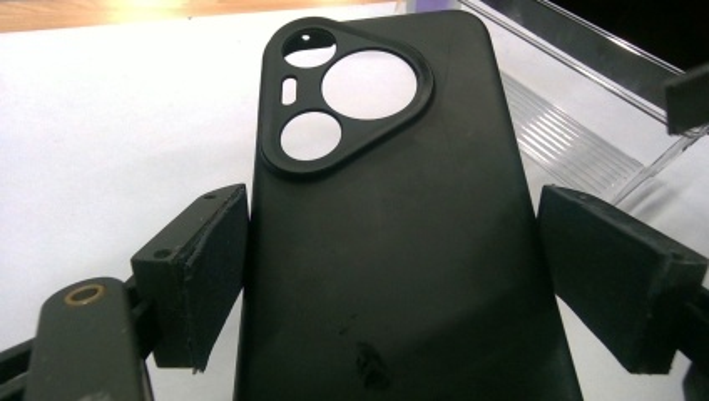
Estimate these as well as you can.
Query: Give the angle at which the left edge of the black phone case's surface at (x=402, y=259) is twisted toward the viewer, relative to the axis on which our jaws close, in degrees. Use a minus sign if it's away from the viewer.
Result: -3
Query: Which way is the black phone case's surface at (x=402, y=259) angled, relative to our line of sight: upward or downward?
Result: upward
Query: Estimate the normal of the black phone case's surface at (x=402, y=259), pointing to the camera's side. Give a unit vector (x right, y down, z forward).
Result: [-0.06, -0.37, -0.93]
